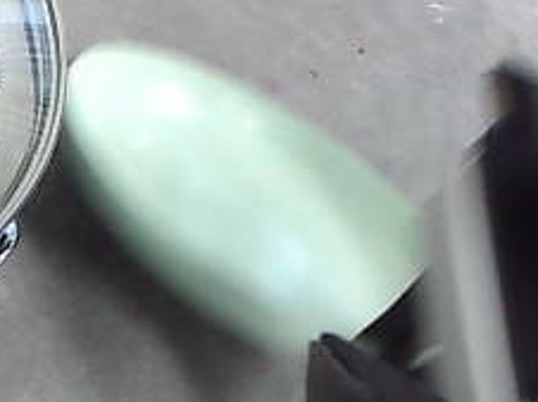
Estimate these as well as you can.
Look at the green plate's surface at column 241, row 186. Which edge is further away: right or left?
right
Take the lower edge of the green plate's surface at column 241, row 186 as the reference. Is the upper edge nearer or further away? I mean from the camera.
further away
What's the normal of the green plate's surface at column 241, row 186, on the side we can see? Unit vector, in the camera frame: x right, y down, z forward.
(0.58, -0.52, -0.63)
